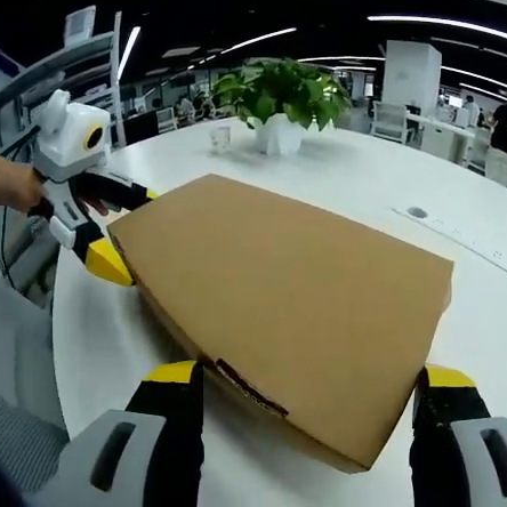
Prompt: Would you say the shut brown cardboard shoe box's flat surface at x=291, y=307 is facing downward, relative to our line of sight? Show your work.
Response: Normal (right, down, forward): [-0.12, -0.78, -0.61]
Result: no

